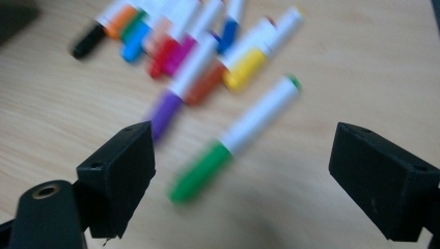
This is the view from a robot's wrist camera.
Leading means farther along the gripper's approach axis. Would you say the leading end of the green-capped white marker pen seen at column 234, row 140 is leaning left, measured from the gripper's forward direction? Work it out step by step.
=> Ends: right column 297, row 80; left column 171, row 200
Axis, left to right (right, down, forward): (0.69, -0.60, 0.41)
Fingers: (-0.01, -0.31, 0.95)
Result: no
